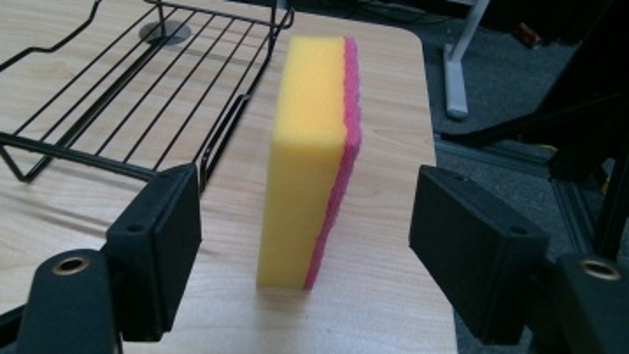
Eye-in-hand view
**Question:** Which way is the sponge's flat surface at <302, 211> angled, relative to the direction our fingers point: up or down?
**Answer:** Down.

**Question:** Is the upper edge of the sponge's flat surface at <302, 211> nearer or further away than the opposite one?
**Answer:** Nearer.

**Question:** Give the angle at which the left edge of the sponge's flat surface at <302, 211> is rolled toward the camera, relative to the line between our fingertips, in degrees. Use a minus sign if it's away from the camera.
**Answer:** -7

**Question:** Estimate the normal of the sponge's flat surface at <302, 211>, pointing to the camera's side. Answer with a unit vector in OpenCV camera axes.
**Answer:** x=-0.06, y=0.75, z=-0.66

